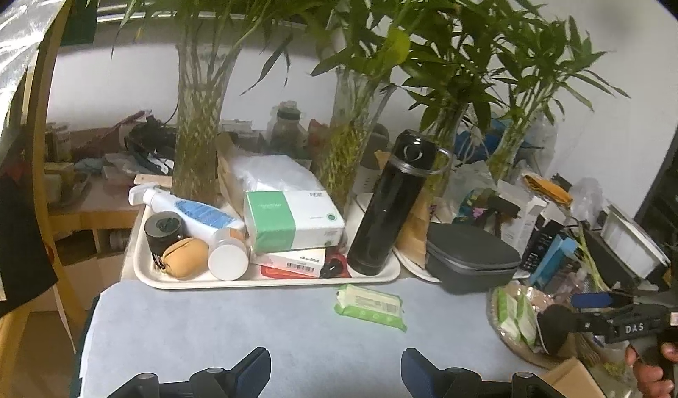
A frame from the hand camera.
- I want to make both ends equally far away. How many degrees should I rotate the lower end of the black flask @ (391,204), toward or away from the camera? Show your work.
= Ends: lower (359,272); upper (423,135)
Axis, upper to lower (right, down, forward): x=-0.31, y=0.85, z=0.42
Result: turn it toward the camera by 23°
